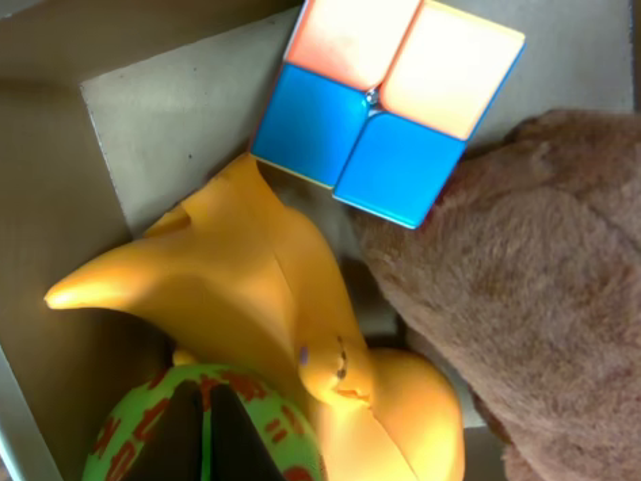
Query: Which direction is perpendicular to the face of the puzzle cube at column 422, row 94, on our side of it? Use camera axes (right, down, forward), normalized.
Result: x=0.07, y=0.23, z=-0.97
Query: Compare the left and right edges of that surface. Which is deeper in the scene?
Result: Right.
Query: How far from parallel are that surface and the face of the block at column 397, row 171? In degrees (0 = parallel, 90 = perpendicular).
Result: 2°.
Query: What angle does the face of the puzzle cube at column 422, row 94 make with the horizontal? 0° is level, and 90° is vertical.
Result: 4°.
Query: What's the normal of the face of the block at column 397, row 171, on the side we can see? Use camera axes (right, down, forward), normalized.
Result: x=0.04, y=0.22, z=-0.97
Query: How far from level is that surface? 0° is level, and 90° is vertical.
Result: 5°.
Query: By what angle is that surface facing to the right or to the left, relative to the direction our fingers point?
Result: 11° left.
